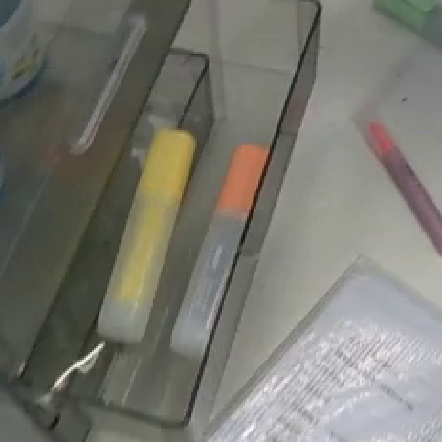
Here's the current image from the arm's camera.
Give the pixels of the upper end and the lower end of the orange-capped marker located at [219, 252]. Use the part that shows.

[254, 143] and [185, 357]

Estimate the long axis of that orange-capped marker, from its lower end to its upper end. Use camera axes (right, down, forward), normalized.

[0.28, -0.83, 0.48]

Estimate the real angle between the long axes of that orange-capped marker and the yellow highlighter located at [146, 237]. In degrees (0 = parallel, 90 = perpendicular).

3 deg

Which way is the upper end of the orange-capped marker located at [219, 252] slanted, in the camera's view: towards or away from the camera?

away from the camera

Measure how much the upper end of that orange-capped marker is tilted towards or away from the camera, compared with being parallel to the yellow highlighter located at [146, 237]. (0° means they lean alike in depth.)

0 deg

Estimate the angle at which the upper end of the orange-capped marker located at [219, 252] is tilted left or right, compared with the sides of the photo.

18 deg right

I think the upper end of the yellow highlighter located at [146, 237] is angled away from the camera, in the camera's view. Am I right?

yes

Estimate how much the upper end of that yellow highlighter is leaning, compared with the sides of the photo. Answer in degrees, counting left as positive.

-17

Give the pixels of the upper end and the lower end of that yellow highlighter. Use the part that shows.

[179, 129] and [116, 341]

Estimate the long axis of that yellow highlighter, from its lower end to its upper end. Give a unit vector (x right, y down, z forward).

[0.23, -0.84, 0.48]

